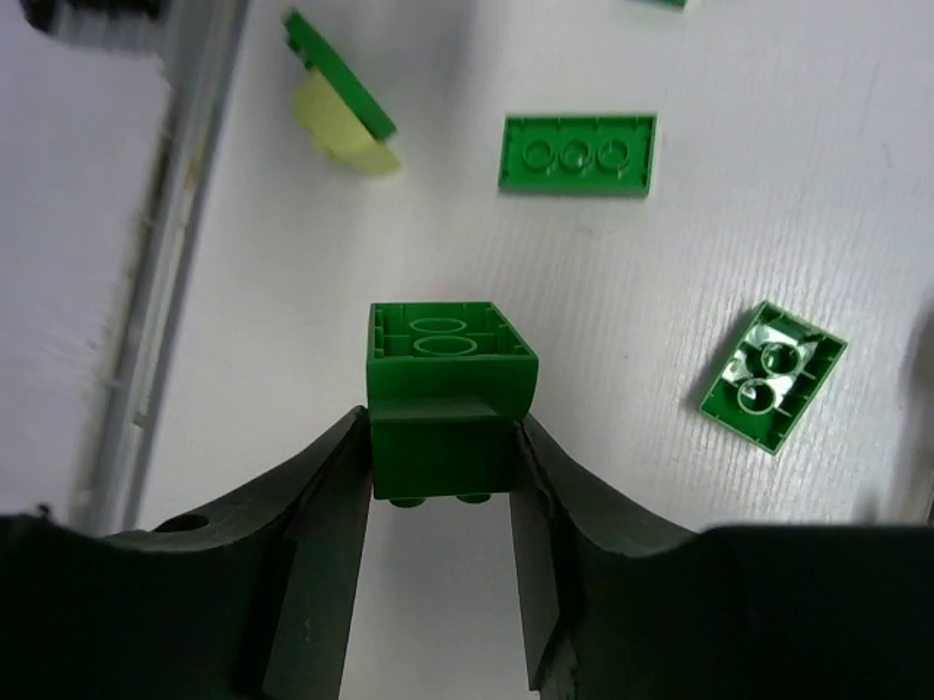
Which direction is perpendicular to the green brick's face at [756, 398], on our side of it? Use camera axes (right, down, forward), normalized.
x=-0.31, y=-0.14, z=-0.94
